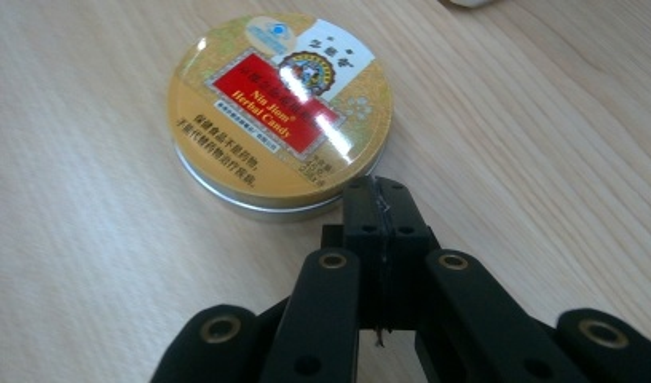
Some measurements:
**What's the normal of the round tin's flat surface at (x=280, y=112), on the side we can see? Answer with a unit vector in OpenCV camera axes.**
x=0.08, y=-0.32, z=-0.94

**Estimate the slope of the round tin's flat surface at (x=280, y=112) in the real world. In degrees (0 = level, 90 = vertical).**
2°

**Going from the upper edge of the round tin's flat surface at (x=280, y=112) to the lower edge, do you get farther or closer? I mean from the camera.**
Closer

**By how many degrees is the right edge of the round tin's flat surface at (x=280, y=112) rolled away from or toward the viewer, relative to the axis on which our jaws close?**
Away by 6°

